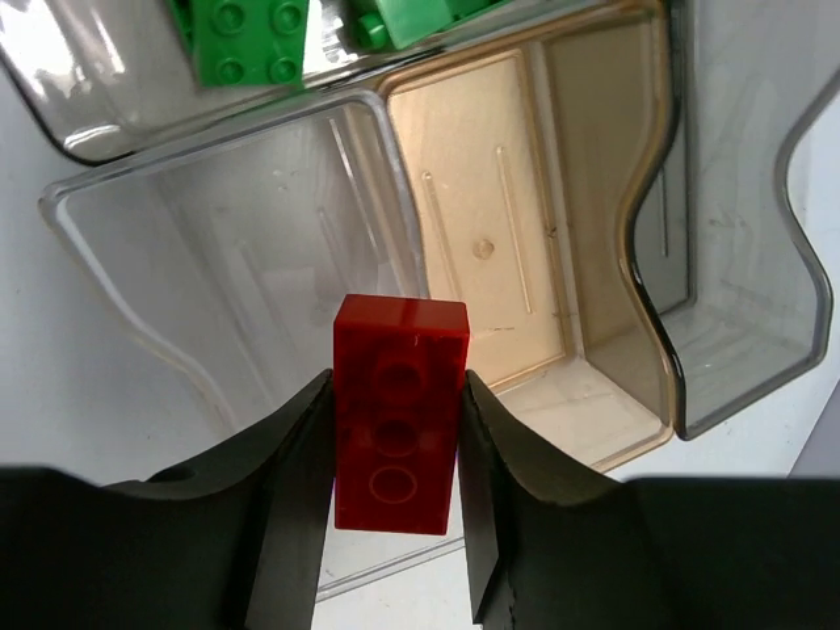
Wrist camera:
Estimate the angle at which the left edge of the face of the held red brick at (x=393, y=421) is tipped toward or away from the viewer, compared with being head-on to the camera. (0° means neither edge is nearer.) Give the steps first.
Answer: Normal (right, down, forward): (-0.03, 0.34, -0.94)
Result: 5 deg away from the viewer.
